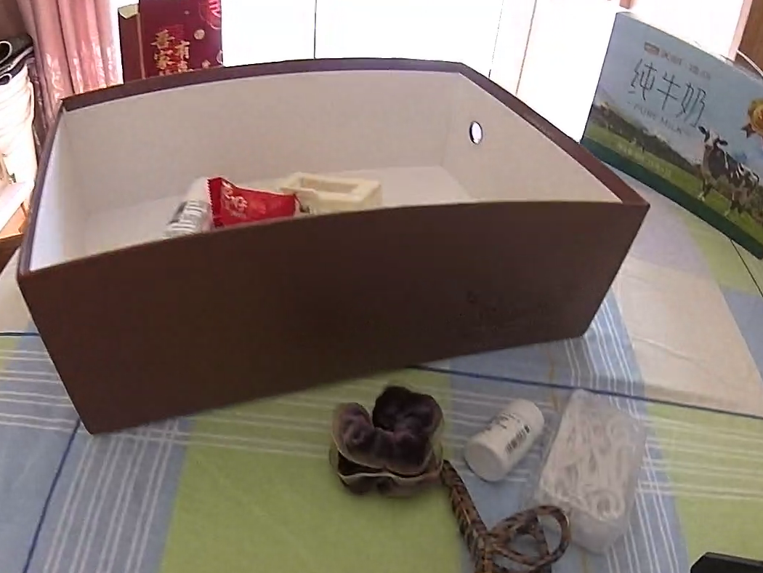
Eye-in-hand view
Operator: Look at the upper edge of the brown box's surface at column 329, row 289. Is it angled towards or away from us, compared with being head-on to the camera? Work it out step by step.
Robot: Normal (right, down, forward): (0.36, 0.64, -0.68)
Result: towards
